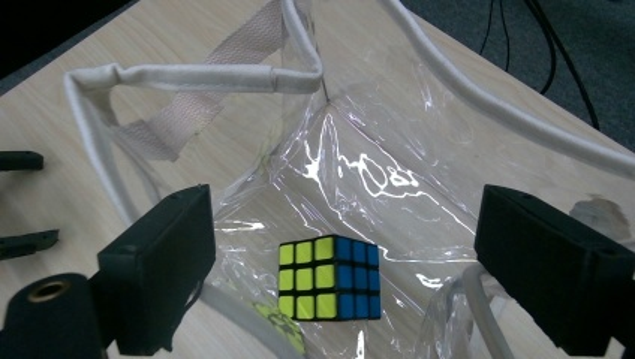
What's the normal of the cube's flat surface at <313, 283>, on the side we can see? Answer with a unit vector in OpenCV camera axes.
x=-0.65, y=-0.14, z=-0.75
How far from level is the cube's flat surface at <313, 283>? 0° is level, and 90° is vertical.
39°
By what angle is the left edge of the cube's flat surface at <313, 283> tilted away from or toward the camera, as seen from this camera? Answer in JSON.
{"direction": "away", "degrees": 41}
